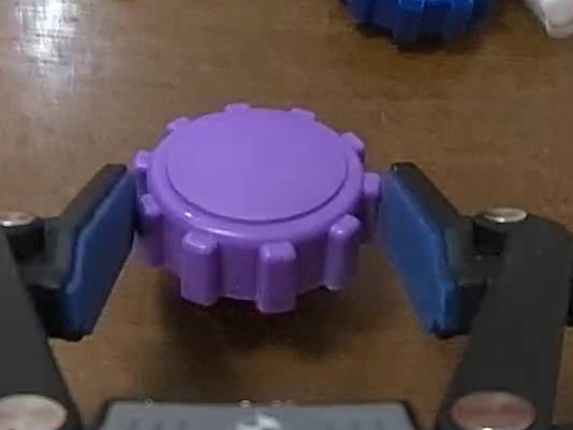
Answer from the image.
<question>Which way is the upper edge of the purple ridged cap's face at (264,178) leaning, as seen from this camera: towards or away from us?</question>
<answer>away from us</answer>
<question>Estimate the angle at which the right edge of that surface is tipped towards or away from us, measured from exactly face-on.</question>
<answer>3° away from us</answer>
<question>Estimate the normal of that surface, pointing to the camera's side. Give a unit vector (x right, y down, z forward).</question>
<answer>(0.05, -0.70, -0.71)</answer>
